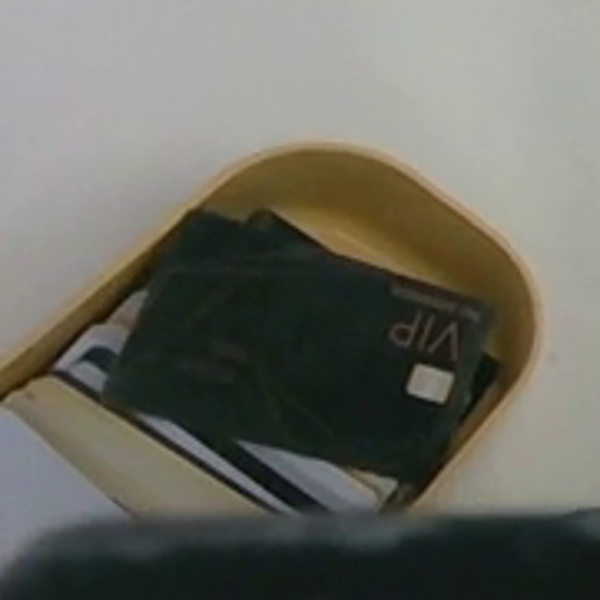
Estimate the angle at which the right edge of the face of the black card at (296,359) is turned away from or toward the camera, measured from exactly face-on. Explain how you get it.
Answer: Normal (right, down, forward): (0.12, -0.16, -0.98)
Result: 7 degrees away
